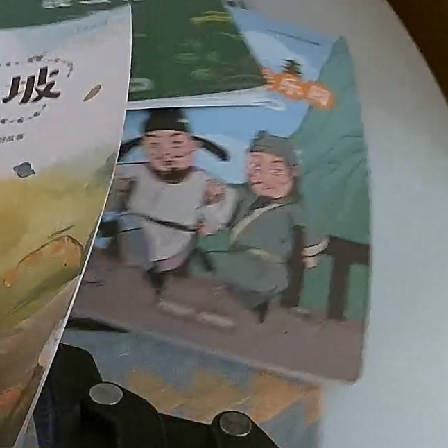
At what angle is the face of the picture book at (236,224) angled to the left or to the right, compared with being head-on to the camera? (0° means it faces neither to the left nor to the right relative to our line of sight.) Right by 16°
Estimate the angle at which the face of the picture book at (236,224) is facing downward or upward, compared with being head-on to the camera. Up by 27°
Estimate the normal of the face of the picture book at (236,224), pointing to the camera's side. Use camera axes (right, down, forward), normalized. x=0.22, y=-0.45, z=-0.87
